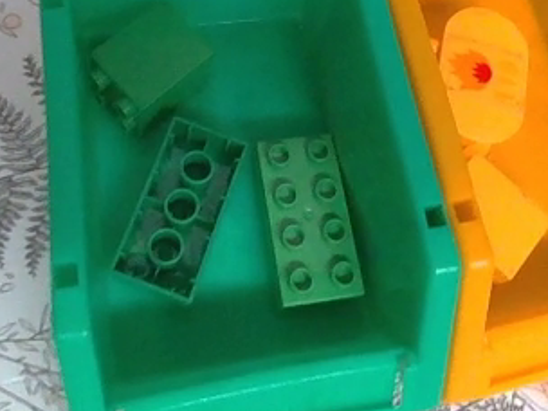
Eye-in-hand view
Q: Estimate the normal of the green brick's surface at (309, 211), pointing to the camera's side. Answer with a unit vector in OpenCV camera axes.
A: (0.12, -0.22, -0.97)
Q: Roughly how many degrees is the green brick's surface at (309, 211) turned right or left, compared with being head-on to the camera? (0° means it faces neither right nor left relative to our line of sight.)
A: 10 degrees right
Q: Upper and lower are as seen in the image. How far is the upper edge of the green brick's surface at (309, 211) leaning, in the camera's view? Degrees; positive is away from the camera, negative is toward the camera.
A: 12
